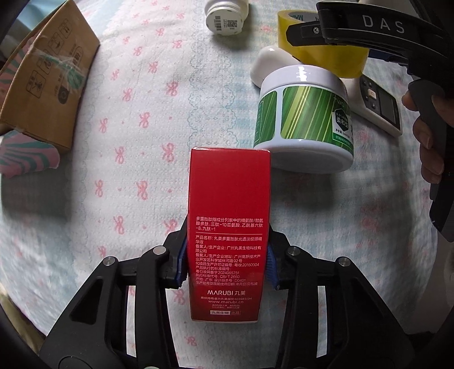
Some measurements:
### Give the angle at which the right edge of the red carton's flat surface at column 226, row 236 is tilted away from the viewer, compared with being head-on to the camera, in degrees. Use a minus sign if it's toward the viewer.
1

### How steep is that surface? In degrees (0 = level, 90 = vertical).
1 degree

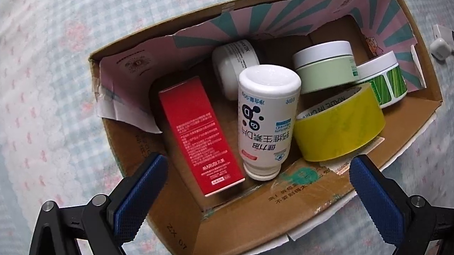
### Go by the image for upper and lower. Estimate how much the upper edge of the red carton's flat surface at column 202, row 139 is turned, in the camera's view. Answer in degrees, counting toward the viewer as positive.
5

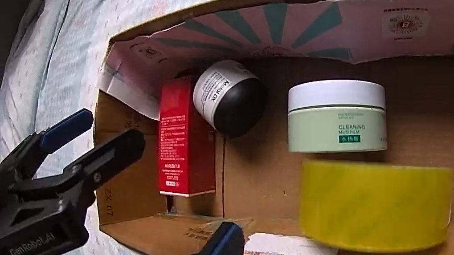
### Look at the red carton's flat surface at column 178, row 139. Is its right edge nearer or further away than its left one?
Nearer

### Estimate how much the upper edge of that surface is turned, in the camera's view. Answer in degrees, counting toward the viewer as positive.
-5

